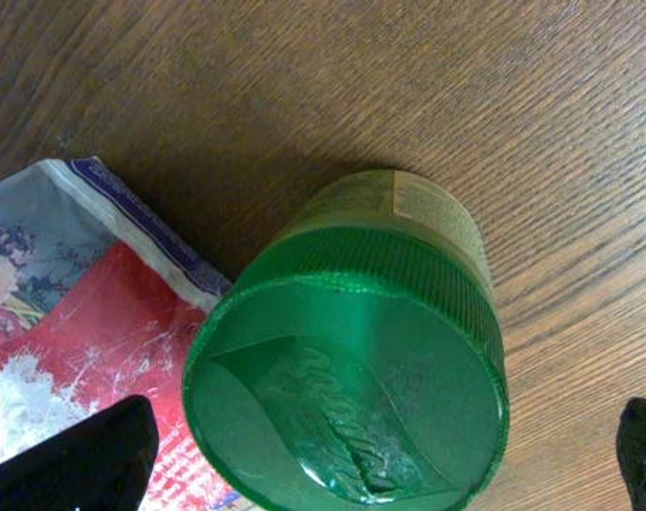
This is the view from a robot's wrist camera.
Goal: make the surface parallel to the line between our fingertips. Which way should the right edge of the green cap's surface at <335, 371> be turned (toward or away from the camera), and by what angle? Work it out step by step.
Normal (right, down, forward): x=-0.25, y=0.36, z=-0.90
Line between the fingertips: x=0.99, y=0.01, z=-0.13
Result: Turn it 7 deg away from the camera
